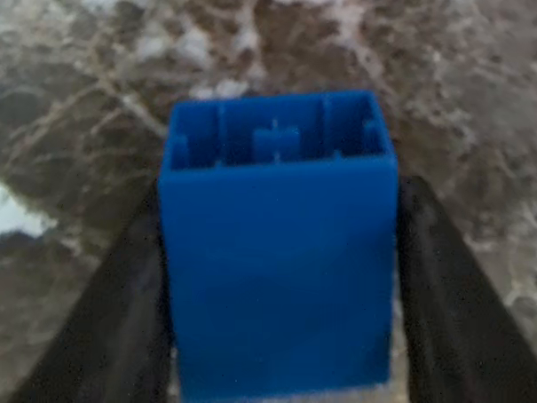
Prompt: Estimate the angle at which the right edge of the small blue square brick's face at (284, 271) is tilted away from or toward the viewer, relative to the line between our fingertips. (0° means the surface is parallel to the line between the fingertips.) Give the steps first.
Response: Normal (right, down, forward): x=0.05, y=0.63, z=-0.77
Line between the fingertips: x=1.00, y=0.00, z=-0.02
Result: Away from the viewer by 4 deg

